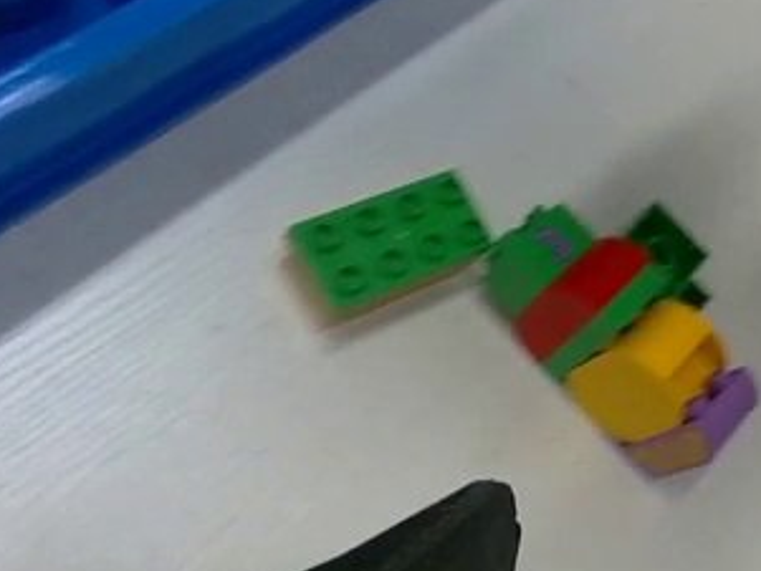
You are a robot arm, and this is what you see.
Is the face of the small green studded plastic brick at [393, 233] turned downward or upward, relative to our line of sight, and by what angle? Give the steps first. Normal (right, down, forward): [0.24, -0.28, -0.93]
Result: Up by 20 degrees.
